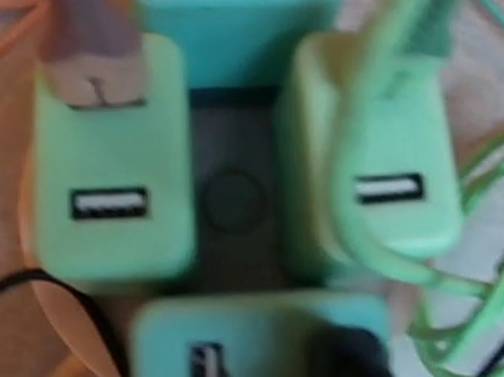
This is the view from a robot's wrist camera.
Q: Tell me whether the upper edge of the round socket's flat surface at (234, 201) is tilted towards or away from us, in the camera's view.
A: away
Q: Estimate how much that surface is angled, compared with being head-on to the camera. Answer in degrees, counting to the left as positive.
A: -7
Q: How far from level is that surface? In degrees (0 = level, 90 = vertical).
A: 7 deg
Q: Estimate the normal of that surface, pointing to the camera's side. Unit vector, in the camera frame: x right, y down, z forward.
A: x=0.15, y=-0.33, z=-0.93
